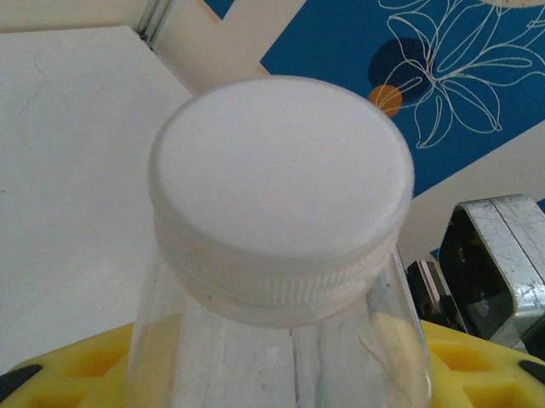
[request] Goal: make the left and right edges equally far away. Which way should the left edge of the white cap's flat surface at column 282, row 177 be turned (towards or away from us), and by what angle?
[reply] turn it away from us by 7 degrees
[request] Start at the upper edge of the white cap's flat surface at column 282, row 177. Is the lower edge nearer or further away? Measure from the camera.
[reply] nearer
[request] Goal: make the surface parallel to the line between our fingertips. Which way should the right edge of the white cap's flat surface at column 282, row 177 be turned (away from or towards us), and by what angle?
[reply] turn it towards us by 6 degrees
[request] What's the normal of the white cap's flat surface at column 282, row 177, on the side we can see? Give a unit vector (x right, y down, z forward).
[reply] x=0.08, y=-0.52, z=-0.85
